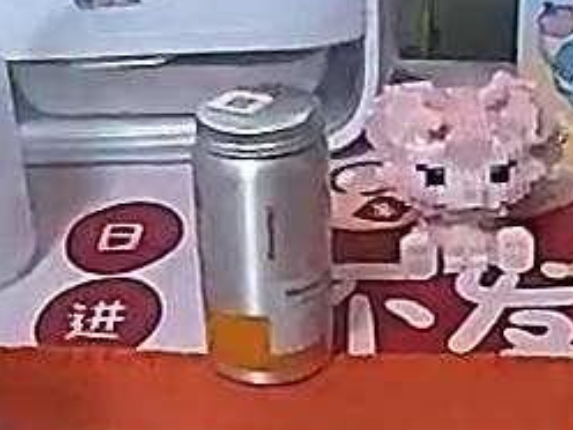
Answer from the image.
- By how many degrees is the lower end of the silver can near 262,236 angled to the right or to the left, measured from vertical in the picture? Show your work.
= Ends: lower 267,384; upper 257,90
Result: Right by 2°.
